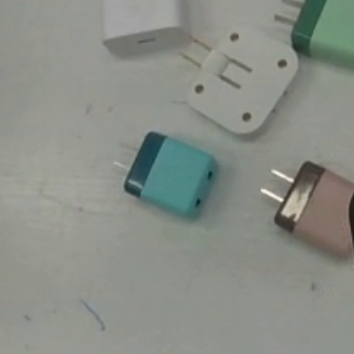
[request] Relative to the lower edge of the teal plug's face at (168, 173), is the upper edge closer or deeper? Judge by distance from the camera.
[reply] deeper
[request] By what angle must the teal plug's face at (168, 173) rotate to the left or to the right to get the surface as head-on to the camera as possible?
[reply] turn it 14 degrees right
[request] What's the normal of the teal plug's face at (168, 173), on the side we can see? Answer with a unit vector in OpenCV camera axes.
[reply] x=-0.22, y=-0.19, z=-0.96
